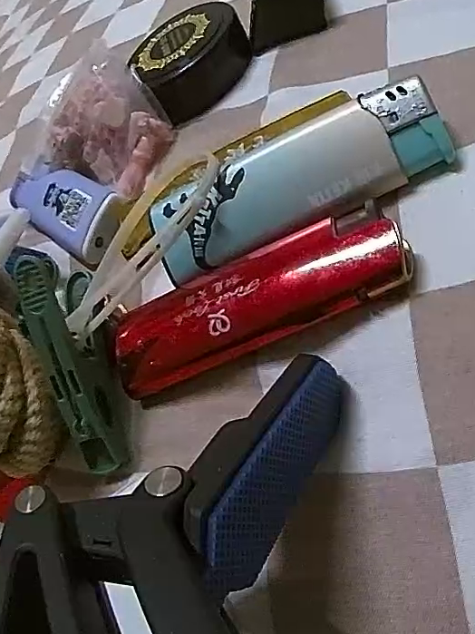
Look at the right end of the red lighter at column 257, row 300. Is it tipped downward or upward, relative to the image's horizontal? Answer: Upward.
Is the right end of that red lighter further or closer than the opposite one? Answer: Closer.
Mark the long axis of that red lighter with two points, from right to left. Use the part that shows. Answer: column 405, row 237 and column 114, row 363
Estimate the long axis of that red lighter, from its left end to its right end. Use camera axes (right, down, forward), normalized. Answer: x=0.84, y=-0.35, z=-0.41
